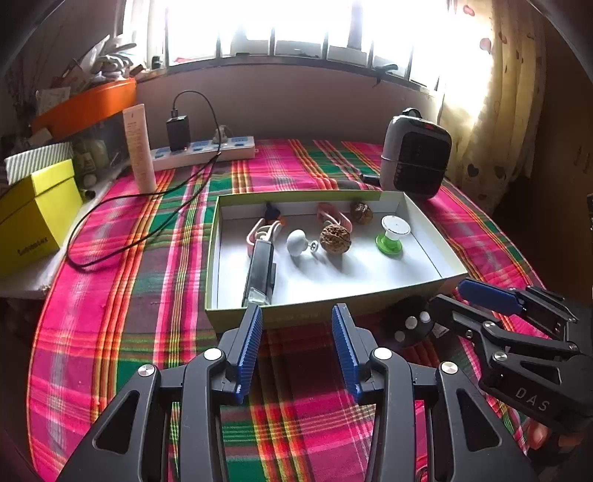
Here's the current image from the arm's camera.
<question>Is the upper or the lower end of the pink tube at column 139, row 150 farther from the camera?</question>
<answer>Lower.</answer>
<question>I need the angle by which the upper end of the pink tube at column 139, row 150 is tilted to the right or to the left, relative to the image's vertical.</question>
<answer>11° left.</answer>
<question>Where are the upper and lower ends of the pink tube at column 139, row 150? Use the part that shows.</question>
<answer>column 132, row 106 and column 149, row 194</answer>
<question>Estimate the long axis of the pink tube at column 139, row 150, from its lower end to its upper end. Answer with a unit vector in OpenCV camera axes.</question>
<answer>x=0.04, y=-0.79, z=-0.61</answer>
